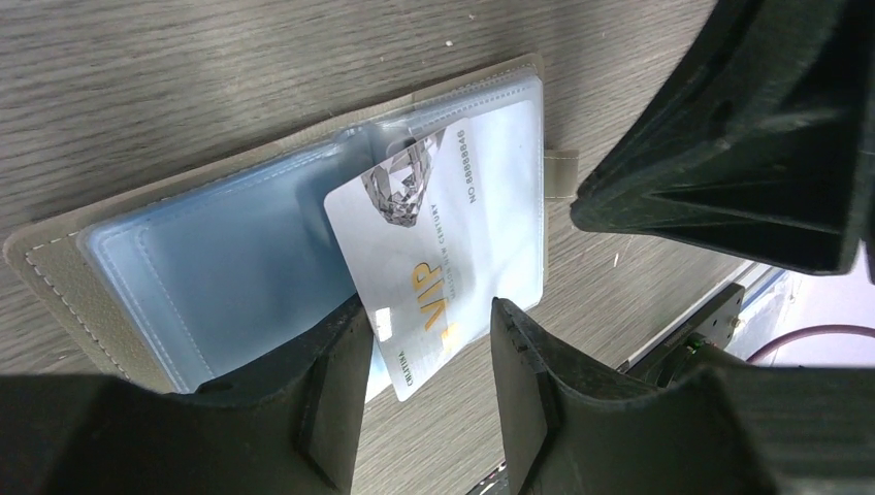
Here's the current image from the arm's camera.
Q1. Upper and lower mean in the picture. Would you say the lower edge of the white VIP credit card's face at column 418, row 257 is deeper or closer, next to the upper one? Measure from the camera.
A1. deeper

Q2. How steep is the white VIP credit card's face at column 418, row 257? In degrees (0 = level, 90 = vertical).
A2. 4°

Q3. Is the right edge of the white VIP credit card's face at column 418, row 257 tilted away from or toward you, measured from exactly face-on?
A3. away

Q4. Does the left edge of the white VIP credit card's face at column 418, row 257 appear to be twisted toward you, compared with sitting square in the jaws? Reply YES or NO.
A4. YES

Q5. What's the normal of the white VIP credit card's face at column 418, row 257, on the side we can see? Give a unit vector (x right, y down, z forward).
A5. [0.62, 0.30, -0.73]

